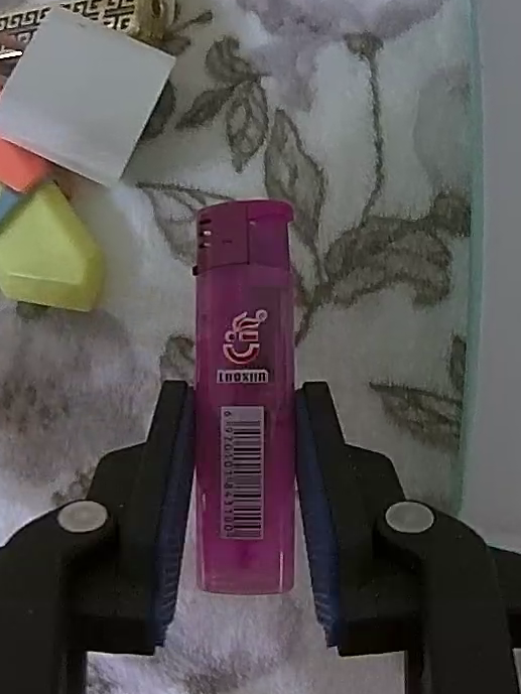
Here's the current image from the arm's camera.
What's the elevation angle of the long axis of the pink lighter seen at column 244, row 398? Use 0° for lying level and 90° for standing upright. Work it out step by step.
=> Ends: lower column 245, row 594; upper column 242, row 200
Axis, upper to lower (right, down, forward): [0.01, 0.99, -0.17]
Up: [-0.27, -0.08, -0.96]
Result: 4°
